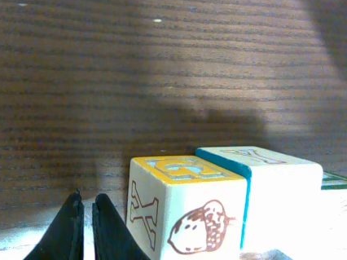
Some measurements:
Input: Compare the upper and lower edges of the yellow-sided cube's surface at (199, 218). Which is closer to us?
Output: the upper edge
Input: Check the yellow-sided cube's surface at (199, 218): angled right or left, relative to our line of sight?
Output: right
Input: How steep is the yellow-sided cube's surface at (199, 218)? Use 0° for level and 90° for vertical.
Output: 4 degrees
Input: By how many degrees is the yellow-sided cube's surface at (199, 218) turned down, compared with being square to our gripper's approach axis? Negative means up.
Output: -22
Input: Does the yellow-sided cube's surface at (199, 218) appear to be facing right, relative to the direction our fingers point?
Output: yes
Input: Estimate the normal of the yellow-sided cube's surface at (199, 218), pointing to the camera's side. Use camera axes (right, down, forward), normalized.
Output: [0.47, 0.13, -0.87]
